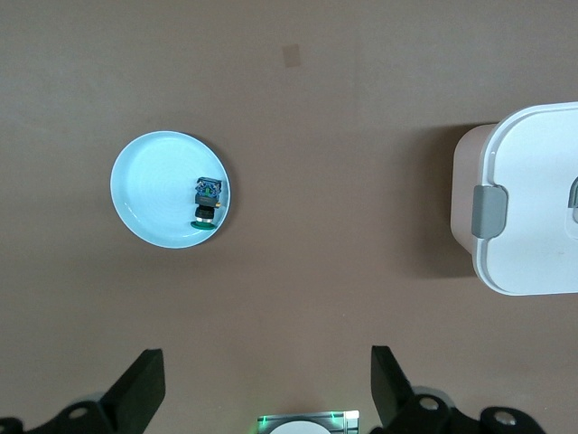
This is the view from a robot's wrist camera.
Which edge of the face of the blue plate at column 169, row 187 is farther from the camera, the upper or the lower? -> the lower edge
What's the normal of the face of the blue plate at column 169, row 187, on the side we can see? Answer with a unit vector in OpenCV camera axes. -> x=0.01, y=0.25, z=-0.97
